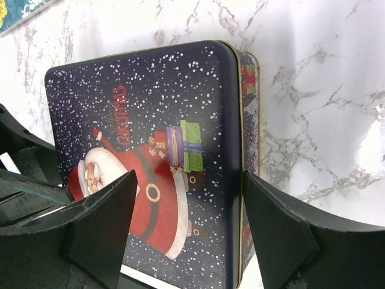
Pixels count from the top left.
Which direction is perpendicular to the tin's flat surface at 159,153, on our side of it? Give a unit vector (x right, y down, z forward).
[-0.49, 0.20, -0.85]
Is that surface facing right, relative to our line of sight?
no
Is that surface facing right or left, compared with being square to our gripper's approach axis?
left
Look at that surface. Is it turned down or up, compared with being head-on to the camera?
down
